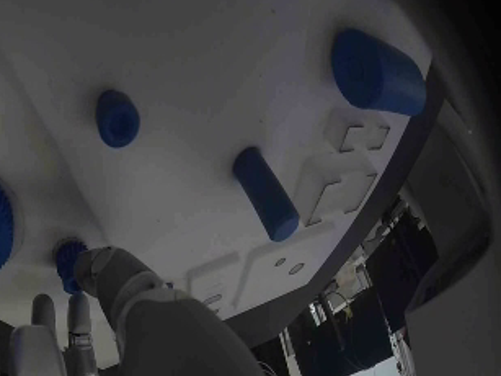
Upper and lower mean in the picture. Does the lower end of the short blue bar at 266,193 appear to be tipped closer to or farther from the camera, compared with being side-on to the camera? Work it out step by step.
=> Ends: lower 290,235; upper 239,153
Axis, upper to lower (right, down, forward): [0.52, 0.68, -0.51]
Result: Closer
